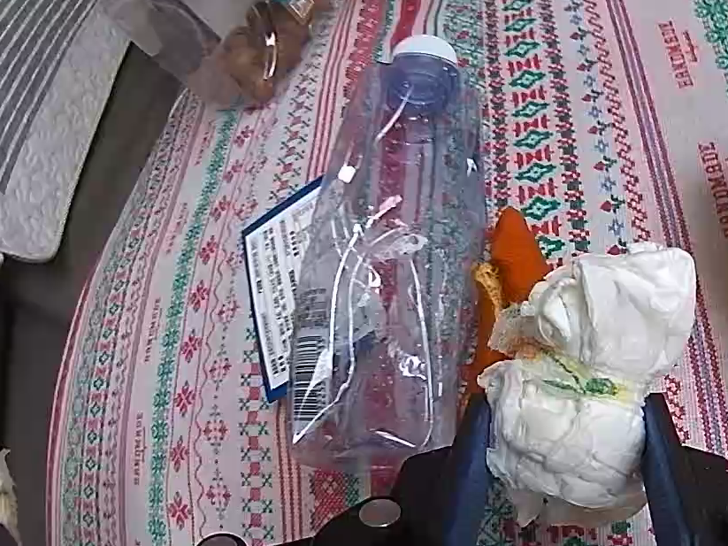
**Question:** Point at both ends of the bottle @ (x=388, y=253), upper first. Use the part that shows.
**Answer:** (x=434, y=36) and (x=363, y=473)

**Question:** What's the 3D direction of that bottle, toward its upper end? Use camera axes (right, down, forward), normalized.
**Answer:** [0.15, -0.87, 0.48]

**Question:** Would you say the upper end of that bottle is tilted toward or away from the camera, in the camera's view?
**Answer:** Away from the camera.

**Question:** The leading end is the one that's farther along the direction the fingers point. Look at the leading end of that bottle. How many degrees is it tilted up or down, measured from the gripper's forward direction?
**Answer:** 46° up.

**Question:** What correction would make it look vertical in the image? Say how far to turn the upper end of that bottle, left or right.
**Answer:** Turn it 9° left.

